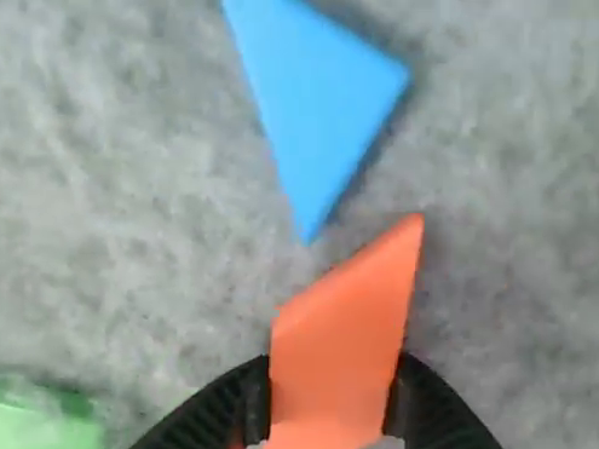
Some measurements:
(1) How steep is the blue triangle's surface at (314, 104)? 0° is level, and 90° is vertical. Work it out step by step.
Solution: Normal (right, down, forward): x=-0.16, y=0.38, z=-0.91
Up: x=-0.13, y=0.37, z=-0.92
Result: 2 degrees.
